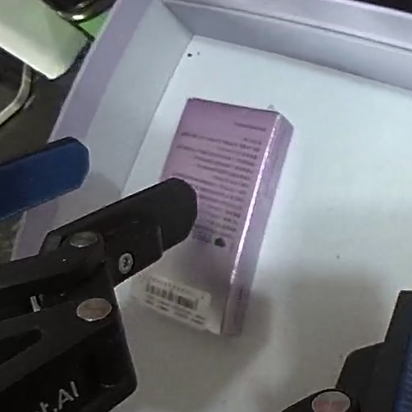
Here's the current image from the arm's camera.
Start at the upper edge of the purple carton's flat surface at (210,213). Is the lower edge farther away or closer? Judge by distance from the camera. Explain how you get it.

Normal (right, down, forward): [-0.54, -0.20, -0.82]
Result: Closer.

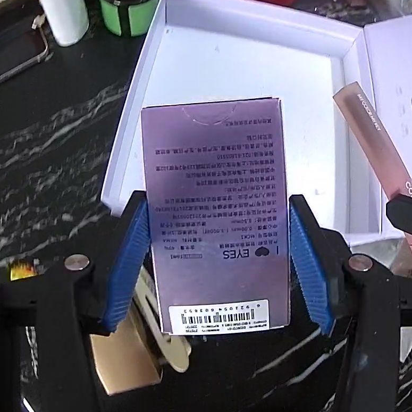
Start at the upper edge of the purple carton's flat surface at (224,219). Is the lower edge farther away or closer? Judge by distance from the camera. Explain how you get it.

Normal (right, down, forward): [-0.02, 0.18, -0.98]
Result: Farther away.

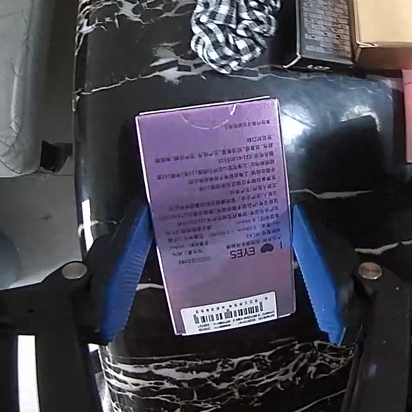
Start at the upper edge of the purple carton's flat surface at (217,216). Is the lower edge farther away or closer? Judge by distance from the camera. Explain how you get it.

Normal (right, down, forward): [0.11, 0.21, -0.97]
Result: Farther away.

